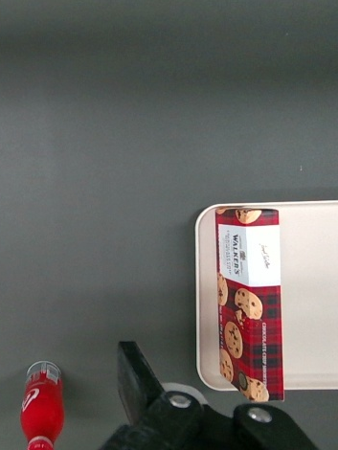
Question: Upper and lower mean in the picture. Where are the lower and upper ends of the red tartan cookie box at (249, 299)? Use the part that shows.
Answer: (249, 400) and (249, 206)

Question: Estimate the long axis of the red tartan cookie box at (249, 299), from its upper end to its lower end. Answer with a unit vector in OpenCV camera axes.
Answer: (0.01, 1.00, 0.05)

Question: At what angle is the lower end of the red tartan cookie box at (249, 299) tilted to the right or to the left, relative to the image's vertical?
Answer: 0°

